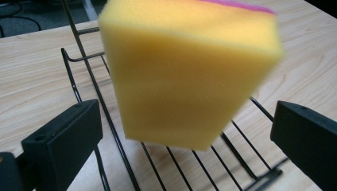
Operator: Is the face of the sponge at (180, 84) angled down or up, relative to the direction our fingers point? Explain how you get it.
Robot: Normal (right, down, forward): (-0.11, 0.80, -0.60)
Fingers: (0.00, -0.32, 0.95)
Result: down
